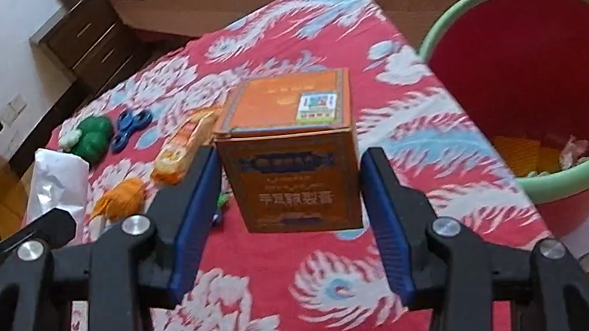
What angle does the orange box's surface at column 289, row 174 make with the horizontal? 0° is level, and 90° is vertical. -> 75 degrees
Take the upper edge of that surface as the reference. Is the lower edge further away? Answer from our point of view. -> yep
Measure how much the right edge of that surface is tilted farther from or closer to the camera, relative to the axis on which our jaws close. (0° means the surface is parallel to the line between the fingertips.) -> closer to the camera by 6 degrees
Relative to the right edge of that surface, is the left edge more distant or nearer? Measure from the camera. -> more distant
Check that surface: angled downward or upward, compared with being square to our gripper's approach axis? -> downward
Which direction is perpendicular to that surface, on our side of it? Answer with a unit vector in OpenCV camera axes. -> [-0.10, 0.64, -0.76]
